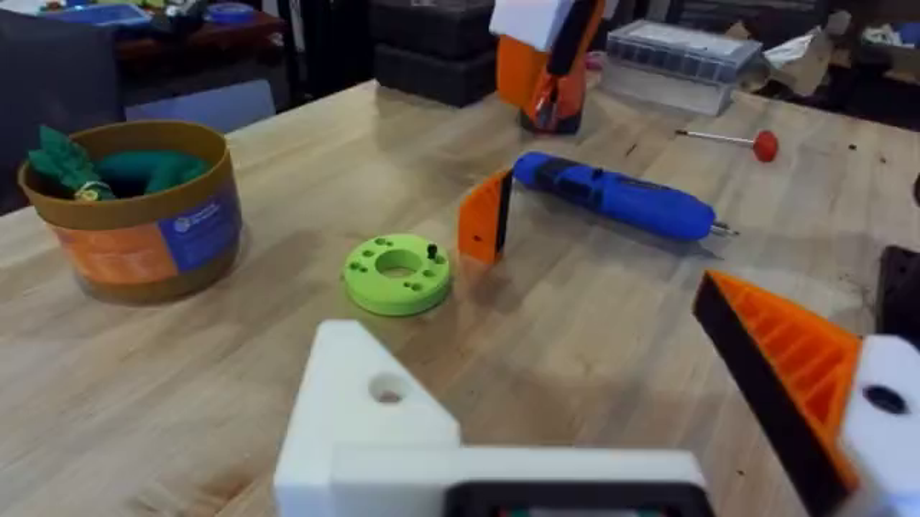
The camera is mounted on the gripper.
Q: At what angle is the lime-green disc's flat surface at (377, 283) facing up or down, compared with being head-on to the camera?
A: 49° up
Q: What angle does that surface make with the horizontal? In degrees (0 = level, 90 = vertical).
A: 2°
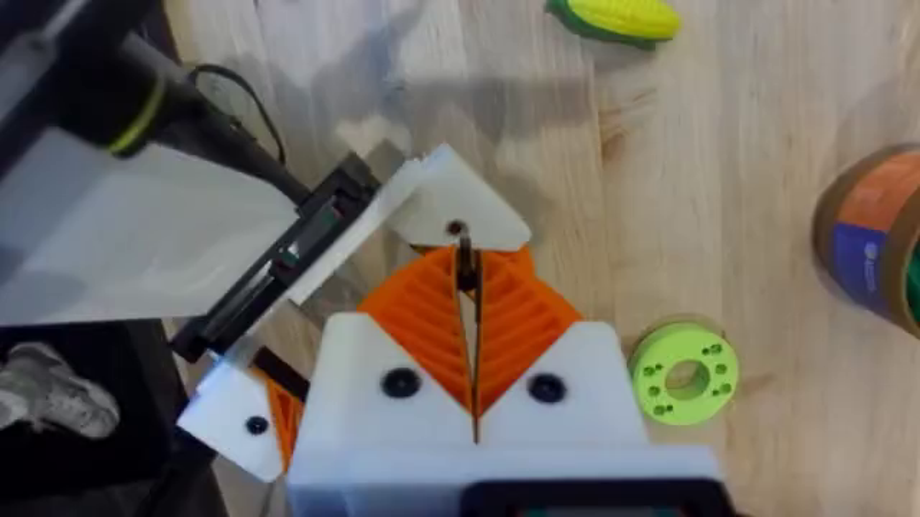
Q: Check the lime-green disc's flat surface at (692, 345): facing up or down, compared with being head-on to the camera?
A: down
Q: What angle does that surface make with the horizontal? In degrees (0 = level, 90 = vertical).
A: 1°
